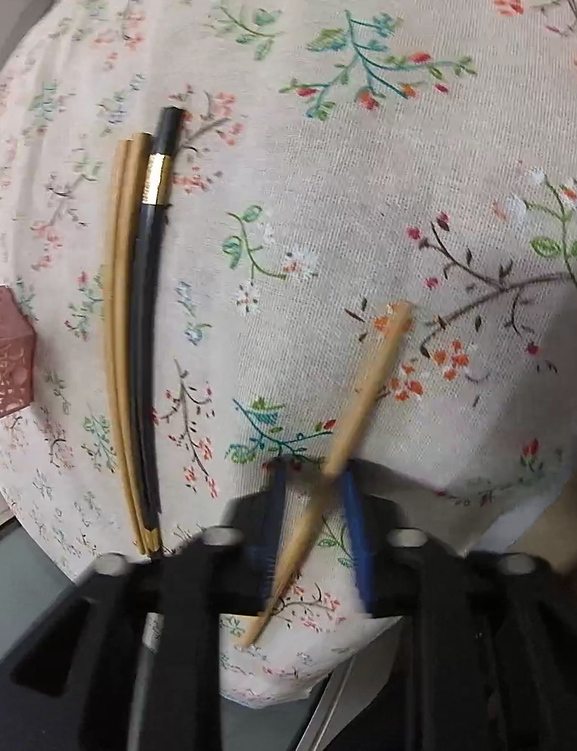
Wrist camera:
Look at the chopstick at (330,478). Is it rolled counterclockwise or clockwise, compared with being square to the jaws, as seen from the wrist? CW
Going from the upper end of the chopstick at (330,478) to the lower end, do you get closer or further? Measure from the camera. further
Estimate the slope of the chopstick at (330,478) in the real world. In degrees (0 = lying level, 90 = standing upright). 0°
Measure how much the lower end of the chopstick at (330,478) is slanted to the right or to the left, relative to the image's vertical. 24° left
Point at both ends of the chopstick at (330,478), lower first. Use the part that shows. (249,649) and (403,300)
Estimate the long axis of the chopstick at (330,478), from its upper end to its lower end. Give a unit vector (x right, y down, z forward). [-0.26, 0.87, 0.42]
